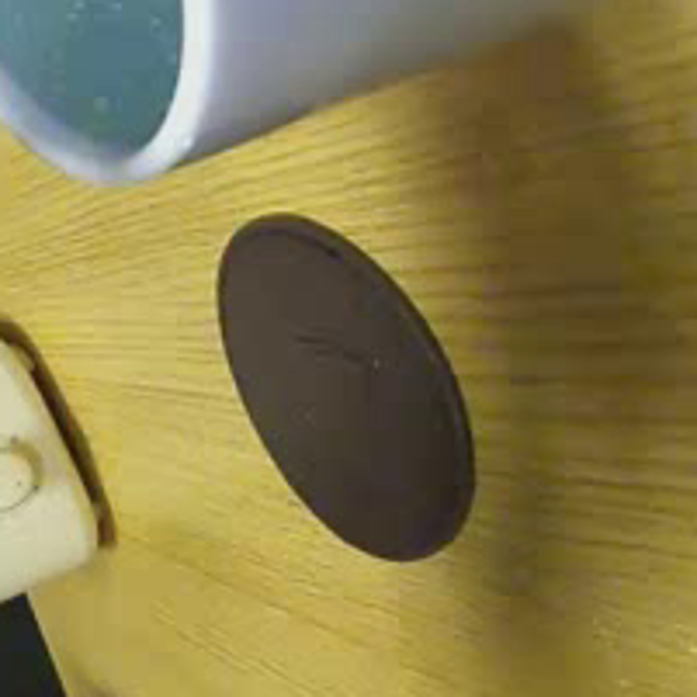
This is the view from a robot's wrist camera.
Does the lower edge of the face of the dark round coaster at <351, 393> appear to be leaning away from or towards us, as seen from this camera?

away from us

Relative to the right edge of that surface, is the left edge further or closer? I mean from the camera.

further

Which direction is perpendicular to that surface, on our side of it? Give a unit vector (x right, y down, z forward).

x=-0.72, y=0.42, z=-0.55

